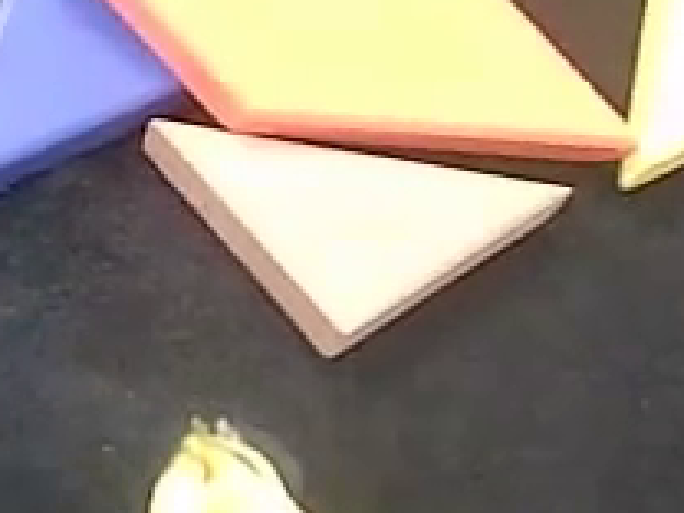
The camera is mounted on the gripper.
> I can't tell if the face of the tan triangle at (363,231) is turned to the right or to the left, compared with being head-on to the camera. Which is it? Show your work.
Normal (right, down, forward): (0.27, -0.37, -0.89)
Result: Right
